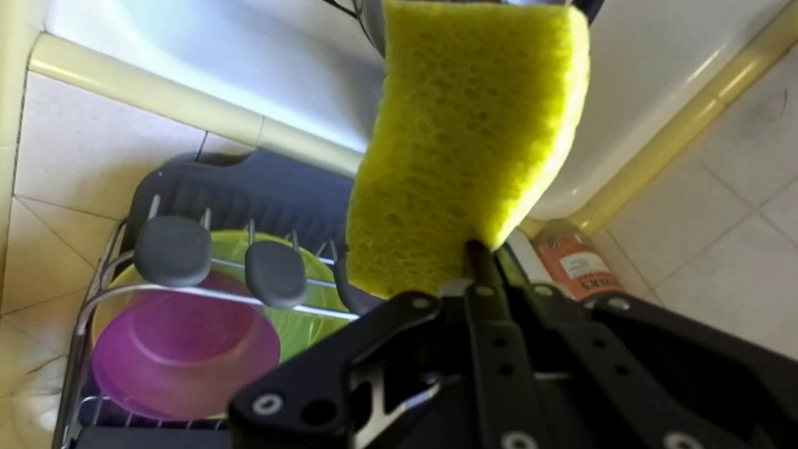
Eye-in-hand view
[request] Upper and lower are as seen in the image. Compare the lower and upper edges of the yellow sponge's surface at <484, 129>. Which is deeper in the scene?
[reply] The lower edge
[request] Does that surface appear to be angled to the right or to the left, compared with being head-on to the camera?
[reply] To the left
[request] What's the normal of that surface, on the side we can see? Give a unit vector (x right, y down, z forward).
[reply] x=-0.37, y=0.33, z=-0.87
